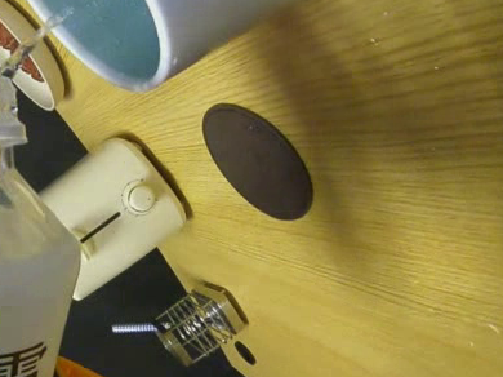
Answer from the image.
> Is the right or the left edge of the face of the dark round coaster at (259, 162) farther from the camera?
The left edge
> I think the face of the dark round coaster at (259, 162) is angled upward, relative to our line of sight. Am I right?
Nope
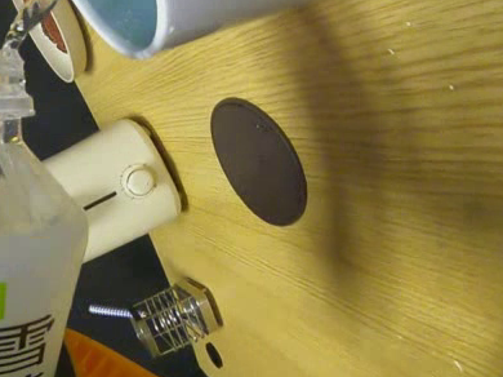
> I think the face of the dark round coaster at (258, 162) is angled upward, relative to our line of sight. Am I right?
Nope
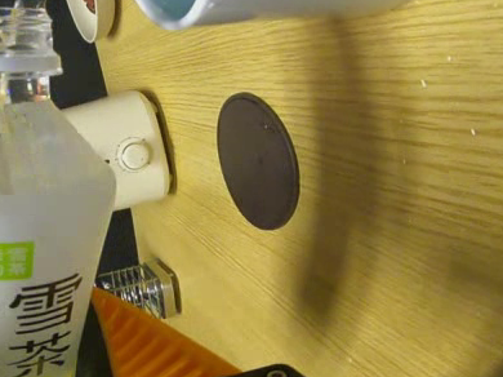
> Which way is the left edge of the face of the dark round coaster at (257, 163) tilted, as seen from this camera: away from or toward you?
Away from me
